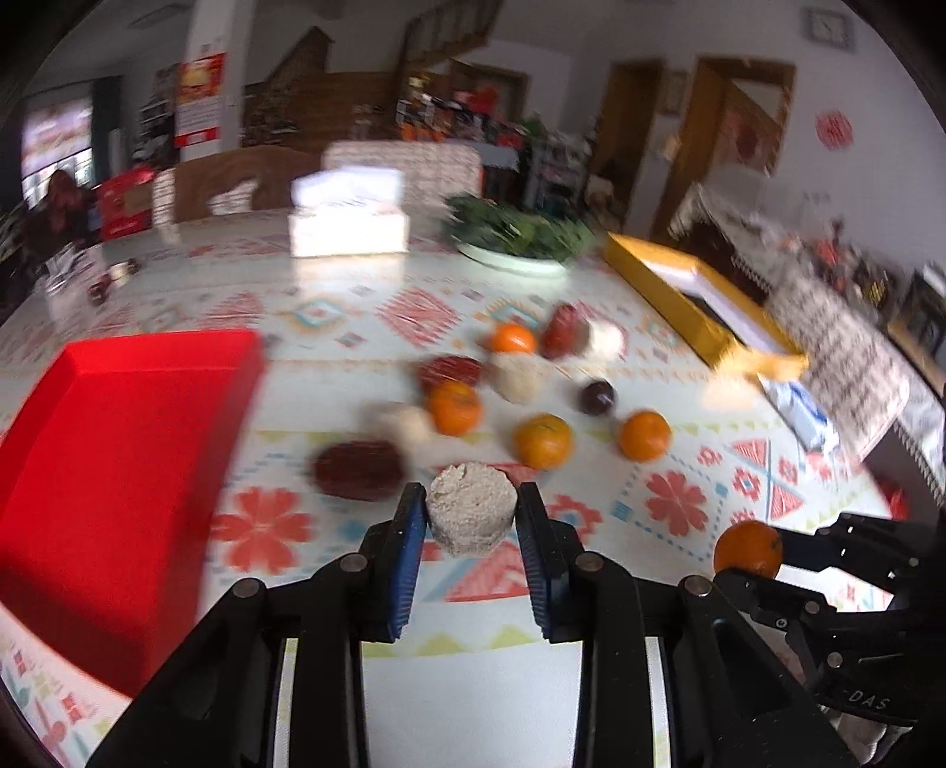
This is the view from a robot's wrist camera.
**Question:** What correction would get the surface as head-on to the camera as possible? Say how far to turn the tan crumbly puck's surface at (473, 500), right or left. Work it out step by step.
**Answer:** Normal (right, down, forward): x=0.09, y=-0.65, z=-0.75
Result: Turn it 6 degrees left.

